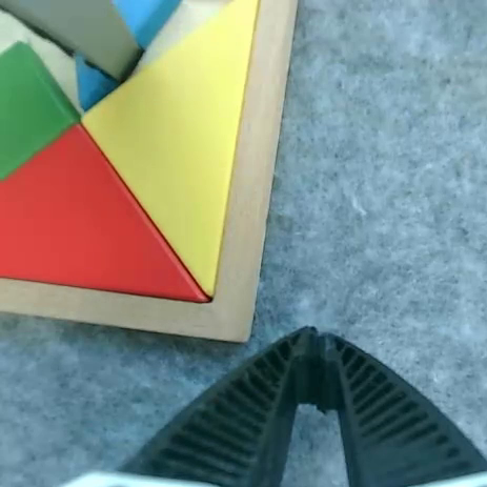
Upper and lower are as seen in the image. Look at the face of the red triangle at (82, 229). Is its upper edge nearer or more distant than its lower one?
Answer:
more distant
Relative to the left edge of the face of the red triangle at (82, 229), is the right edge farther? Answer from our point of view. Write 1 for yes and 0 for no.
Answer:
0
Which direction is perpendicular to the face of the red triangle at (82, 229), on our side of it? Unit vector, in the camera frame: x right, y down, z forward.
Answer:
x=-0.30, y=-0.15, z=-0.94
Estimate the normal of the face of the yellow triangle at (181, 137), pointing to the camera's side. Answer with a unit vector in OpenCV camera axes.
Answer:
x=-0.27, y=-0.15, z=-0.95
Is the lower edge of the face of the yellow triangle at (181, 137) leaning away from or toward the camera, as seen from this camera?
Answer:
toward
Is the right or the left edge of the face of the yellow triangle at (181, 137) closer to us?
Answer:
right
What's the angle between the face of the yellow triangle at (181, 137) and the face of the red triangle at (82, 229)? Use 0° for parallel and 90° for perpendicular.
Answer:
2°
